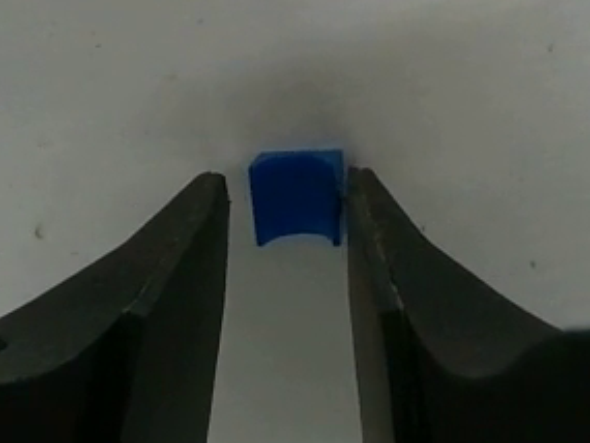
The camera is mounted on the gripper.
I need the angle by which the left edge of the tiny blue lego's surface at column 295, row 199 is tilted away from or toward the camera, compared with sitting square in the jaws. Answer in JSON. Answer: {"direction": "away", "degrees": 11}
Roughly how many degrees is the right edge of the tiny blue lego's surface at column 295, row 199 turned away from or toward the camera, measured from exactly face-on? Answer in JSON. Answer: {"direction": "toward", "degrees": 13}
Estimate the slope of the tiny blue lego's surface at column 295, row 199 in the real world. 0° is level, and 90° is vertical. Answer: 3 degrees
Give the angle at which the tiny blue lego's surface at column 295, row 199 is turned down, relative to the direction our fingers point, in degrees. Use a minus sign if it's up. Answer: -41
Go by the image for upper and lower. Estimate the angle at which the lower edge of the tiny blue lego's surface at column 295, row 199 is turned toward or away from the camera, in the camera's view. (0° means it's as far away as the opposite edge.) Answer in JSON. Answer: {"direction": "away", "degrees": 18}
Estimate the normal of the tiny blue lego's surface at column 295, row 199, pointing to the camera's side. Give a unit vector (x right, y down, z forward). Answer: x=-0.22, y=0.32, z=-0.92
